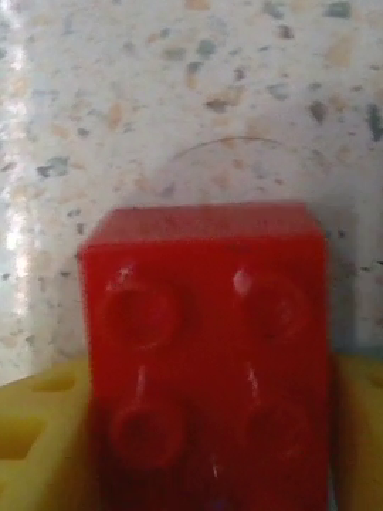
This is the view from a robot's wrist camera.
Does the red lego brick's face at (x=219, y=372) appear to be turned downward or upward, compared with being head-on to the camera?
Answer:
down
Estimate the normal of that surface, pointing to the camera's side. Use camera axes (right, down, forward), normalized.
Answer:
(-0.03, 0.29, -0.96)
